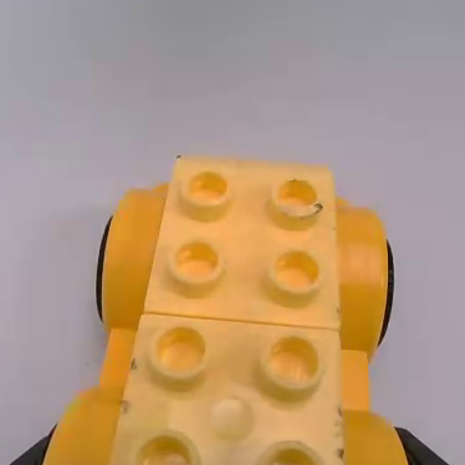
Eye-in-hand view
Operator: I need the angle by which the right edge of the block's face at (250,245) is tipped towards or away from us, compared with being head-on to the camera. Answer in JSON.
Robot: {"direction": "away", "degrees": 5}
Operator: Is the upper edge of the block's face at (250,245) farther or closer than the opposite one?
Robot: farther
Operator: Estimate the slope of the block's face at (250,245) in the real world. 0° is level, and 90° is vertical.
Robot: 2°
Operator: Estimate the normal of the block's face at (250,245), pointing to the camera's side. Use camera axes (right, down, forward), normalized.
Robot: [0.04, -0.58, -0.81]
